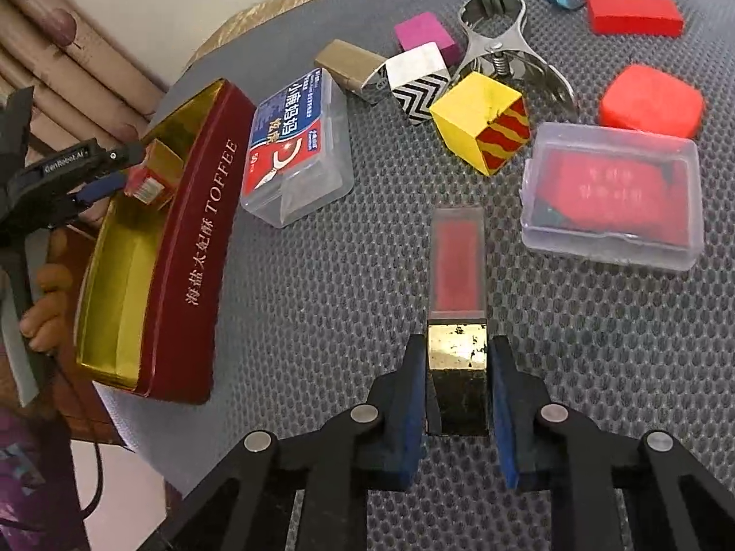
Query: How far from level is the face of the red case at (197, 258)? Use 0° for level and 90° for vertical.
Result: 88°.
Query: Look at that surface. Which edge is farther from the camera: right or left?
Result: The right edge.
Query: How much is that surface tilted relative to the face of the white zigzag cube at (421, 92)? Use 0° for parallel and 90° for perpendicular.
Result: 75°.
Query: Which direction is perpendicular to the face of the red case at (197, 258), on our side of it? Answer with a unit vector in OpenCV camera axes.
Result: x=0.87, y=-0.07, z=-0.48
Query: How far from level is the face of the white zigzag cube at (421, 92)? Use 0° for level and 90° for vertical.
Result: 79°.
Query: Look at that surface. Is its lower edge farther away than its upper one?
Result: Yes.
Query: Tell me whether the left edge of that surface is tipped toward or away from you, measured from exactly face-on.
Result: Toward me.
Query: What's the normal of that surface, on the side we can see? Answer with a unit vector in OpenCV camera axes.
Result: x=0.08, y=0.84, z=-0.54
